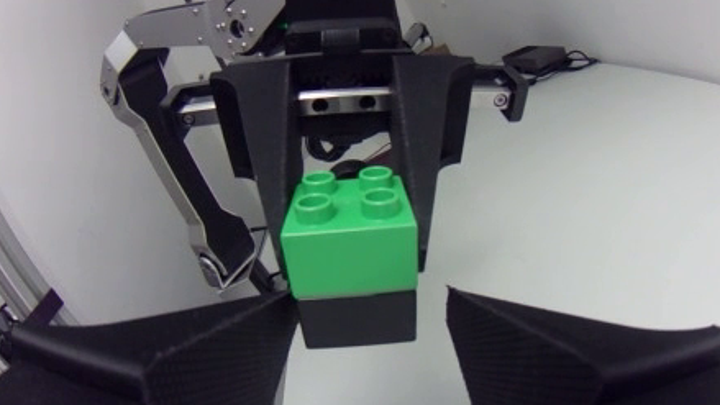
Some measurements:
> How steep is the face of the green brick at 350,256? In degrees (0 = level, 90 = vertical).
87°
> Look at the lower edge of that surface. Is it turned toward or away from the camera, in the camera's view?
away
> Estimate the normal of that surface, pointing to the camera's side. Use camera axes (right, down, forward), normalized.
x=0.02, y=0.45, z=-0.89
